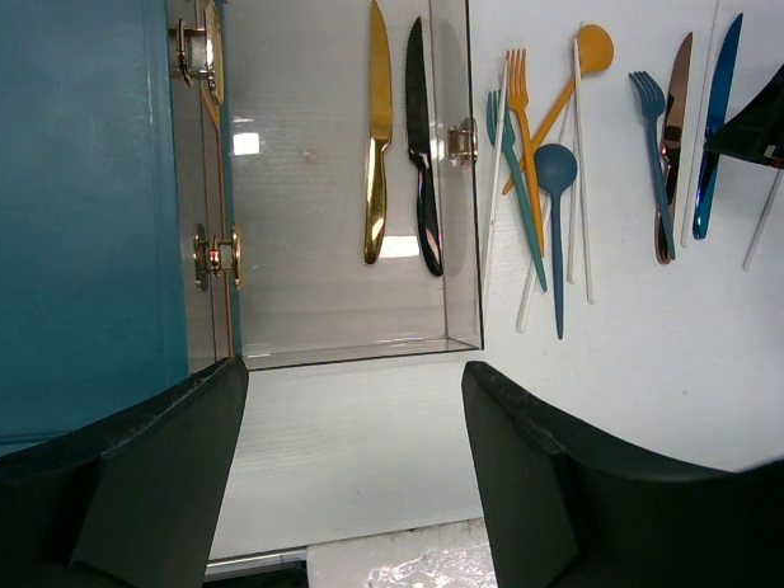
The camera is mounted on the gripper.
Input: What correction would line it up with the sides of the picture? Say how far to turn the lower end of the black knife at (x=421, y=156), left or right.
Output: turn it 5° left
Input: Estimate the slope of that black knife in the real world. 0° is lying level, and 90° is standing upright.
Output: 0°
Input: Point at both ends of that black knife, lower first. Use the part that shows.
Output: (x=432, y=276) and (x=409, y=19)
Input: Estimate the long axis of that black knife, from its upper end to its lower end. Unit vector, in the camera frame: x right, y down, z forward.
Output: [0.10, 0.99, 0.05]
